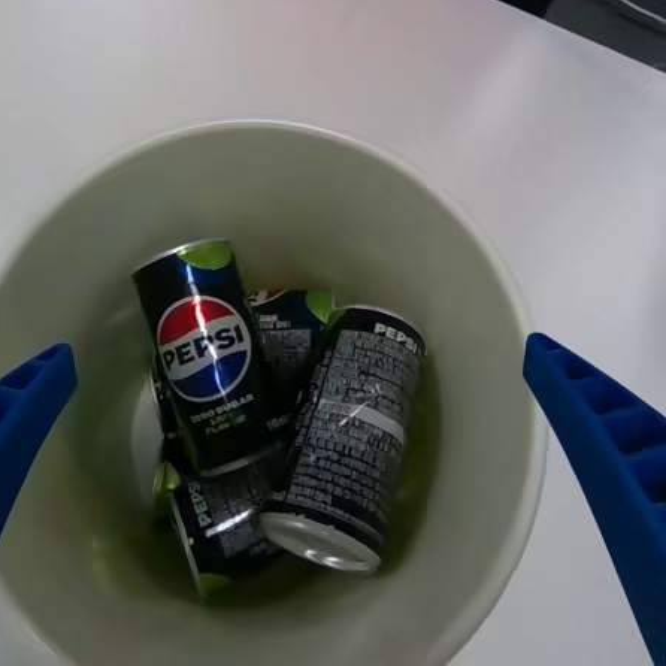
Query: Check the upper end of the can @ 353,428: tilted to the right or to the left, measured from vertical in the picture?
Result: right
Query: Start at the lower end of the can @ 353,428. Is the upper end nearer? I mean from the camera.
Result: no
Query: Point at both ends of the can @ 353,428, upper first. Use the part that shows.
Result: 384,311 and 317,562
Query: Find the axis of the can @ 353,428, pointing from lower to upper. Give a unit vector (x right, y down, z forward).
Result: x=0.28, y=-0.83, z=0.49
